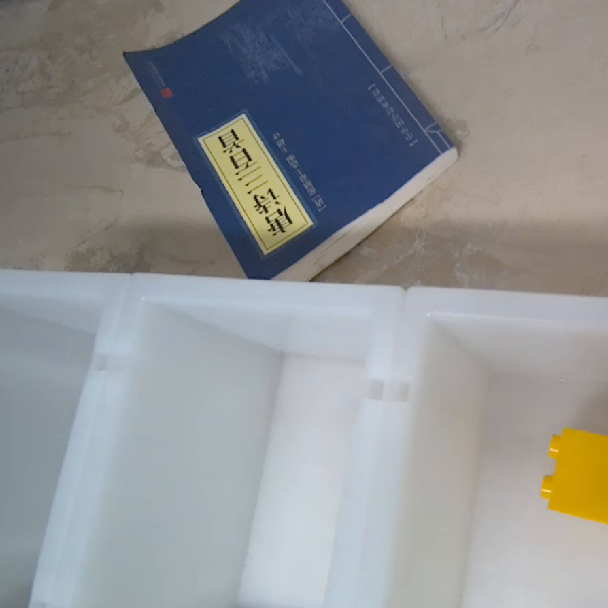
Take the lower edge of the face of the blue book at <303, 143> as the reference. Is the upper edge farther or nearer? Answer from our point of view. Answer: farther
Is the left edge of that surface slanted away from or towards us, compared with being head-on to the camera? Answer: away
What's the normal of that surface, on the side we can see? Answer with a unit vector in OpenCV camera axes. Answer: x=-0.53, y=-0.38, z=-0.76
